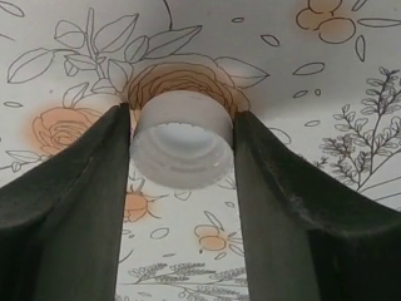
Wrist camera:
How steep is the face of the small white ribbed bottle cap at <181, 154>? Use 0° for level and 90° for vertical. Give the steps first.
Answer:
Normal (right, down, forward): x=-0.07, y=0.59, z=-0.81
Up: x=-0.08, y=0.74, z=-0.67
Result: 12°.
